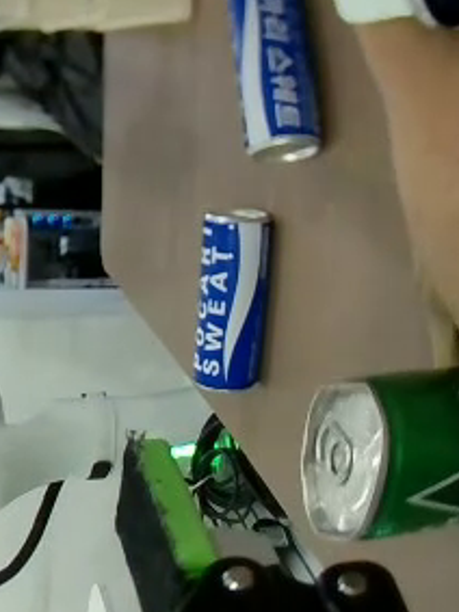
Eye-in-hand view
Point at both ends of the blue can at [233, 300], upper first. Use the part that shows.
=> [237, 209] and [226, 390]
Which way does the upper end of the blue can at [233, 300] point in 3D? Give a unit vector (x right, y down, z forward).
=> x=0.06, y=-0.98, z=-0.18
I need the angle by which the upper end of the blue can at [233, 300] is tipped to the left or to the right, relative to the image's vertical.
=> right by 4 degrees
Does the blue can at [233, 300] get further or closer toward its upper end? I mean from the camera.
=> closer
